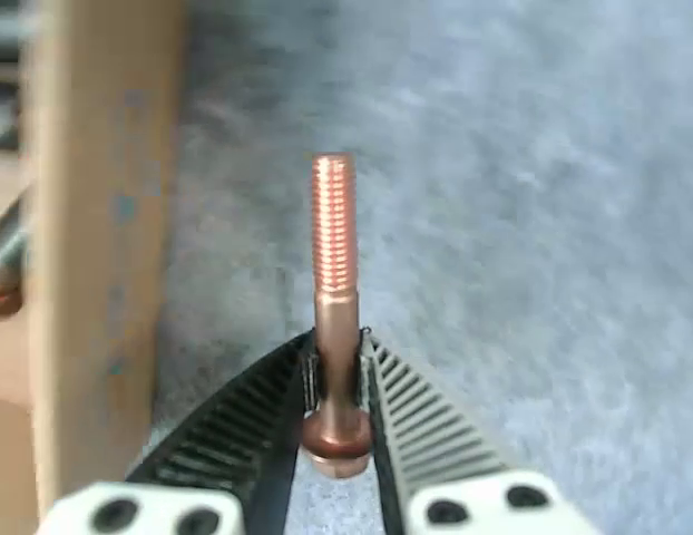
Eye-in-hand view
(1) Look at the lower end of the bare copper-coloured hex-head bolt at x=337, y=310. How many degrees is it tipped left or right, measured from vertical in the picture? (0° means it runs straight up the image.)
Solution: 1° right
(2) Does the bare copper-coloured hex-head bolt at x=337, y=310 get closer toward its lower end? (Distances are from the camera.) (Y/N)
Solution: N
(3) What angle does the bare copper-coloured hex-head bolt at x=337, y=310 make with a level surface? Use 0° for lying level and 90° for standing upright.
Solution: 8°
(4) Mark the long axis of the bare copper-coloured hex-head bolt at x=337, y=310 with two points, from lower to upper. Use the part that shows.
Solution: x=338, y=477 and x=335, y=153
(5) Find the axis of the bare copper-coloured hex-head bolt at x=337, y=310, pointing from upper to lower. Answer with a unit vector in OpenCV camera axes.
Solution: [0.01, 0.97, 0.25]
